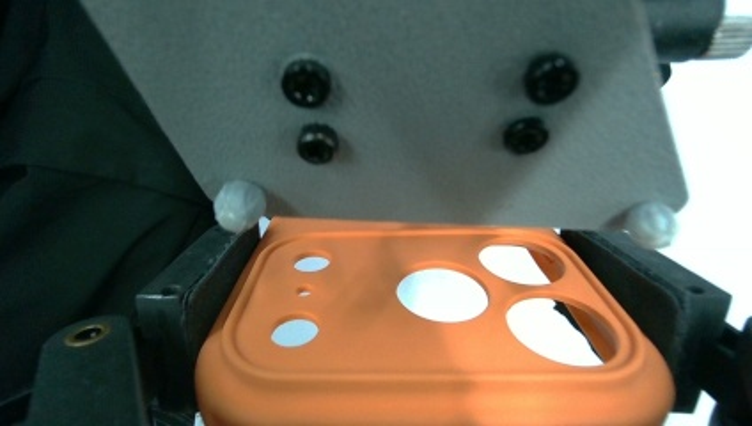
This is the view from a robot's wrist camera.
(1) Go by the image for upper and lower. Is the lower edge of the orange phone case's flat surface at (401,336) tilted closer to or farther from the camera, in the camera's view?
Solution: closer to the camera
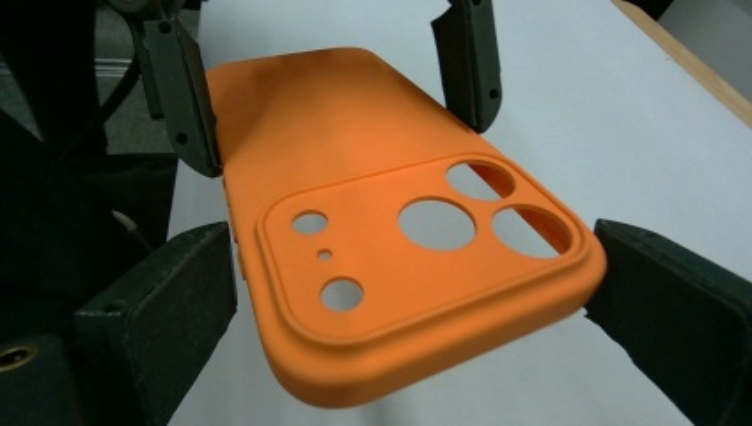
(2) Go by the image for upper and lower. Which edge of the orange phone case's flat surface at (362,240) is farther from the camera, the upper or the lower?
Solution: the upper edge
